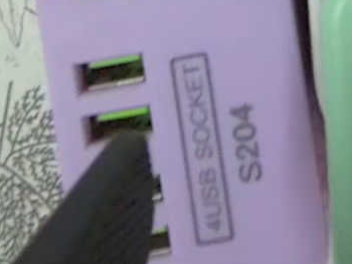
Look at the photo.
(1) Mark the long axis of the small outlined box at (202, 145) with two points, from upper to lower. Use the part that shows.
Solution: (189, 54) and (215, 245)
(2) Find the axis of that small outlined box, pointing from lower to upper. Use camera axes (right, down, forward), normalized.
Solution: (-0.18, -0.91, -0.37)
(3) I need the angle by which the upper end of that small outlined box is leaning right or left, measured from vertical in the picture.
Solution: 8° left
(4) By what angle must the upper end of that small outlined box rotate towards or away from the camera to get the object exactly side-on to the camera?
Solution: turn it 23° away from the camera
